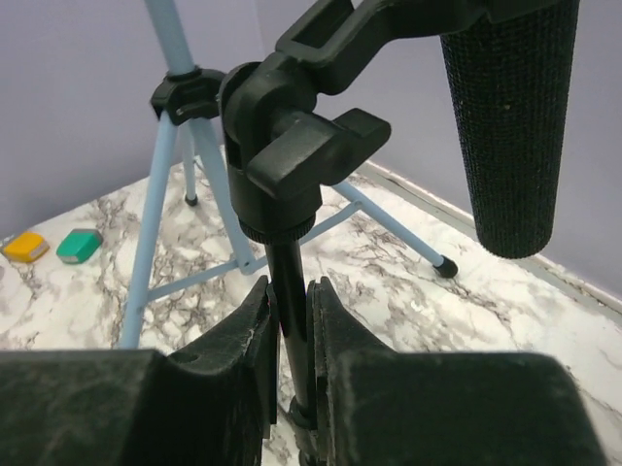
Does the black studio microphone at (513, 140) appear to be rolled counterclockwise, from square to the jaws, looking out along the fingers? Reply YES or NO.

YES

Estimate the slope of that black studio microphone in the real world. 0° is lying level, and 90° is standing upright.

65 degrees

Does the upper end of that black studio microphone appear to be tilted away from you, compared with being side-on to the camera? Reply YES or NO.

NO

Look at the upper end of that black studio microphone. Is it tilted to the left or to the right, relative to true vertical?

left

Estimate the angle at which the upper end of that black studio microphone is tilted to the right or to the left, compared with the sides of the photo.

4 degrees left

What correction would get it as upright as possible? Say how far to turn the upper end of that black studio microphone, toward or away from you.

turn it 23 degrees away from me

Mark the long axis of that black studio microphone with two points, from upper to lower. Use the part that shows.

(503, 11) and (522, 257)

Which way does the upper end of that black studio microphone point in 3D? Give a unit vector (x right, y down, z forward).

(-0.45, -0.48, -0.75)

